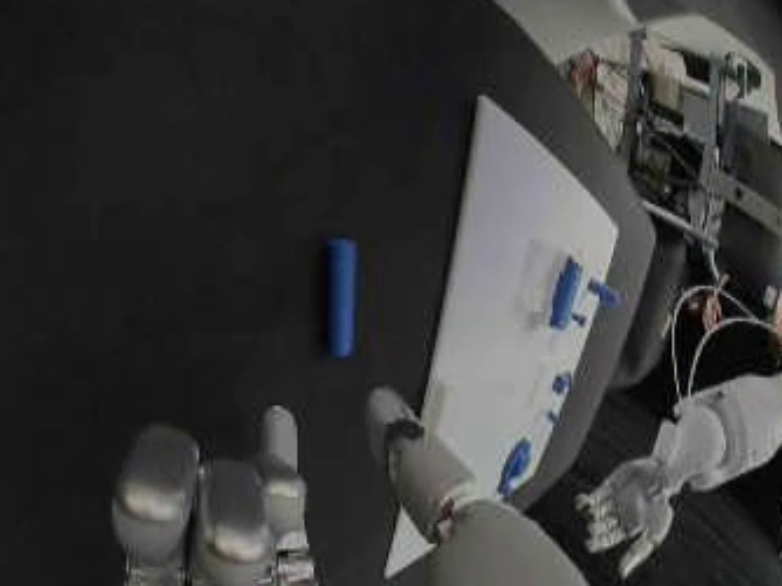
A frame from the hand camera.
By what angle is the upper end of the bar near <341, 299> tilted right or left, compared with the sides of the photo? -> Right by 1 degree.
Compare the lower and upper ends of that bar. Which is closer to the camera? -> Upper.
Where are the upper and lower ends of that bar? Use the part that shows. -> <341, 239> and <340, 357>
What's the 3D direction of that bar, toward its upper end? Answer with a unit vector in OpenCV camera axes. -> (0.10, -0.96, -0.28)
